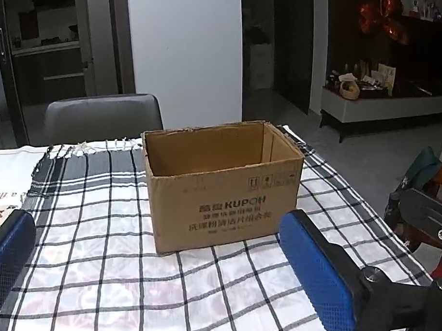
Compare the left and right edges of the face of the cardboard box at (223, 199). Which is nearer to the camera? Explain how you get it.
Normal (right, down, forward): x=0.28, y=0.52, z=-0.81
Result: Left

